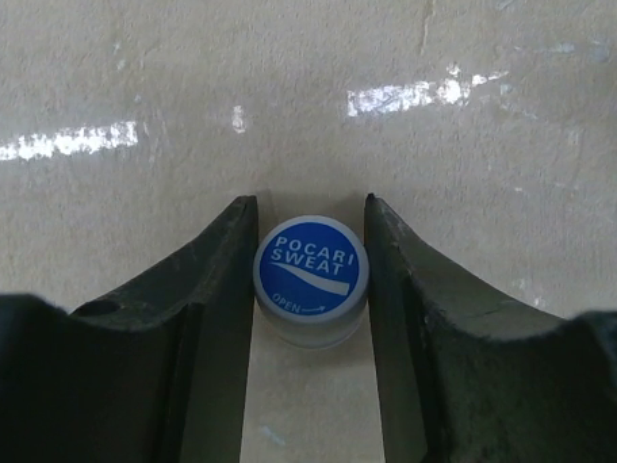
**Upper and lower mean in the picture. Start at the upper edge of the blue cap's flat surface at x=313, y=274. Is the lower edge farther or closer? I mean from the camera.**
closer

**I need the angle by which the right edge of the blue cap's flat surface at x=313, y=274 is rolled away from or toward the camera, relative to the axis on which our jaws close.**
0°

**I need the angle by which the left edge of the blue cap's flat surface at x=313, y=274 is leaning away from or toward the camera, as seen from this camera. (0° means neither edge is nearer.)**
0°

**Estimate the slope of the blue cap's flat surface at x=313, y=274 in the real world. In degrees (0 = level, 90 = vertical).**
34°

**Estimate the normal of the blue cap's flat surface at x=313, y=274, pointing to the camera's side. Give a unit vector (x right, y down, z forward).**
x=-0.01, y=-0.39, z=-0.92

